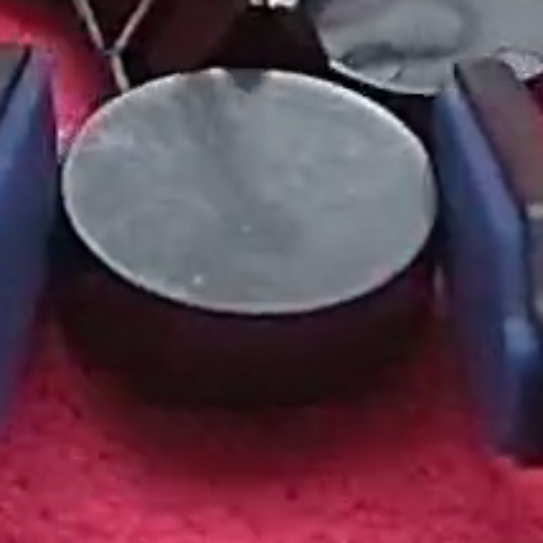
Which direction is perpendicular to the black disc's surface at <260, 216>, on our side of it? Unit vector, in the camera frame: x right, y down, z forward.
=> x=0.06, y=-0.55, z=-0.83
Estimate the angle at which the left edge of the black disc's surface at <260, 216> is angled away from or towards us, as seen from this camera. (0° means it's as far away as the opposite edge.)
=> 4° towards.
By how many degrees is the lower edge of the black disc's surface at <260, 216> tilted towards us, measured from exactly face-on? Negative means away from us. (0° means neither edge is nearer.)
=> 35
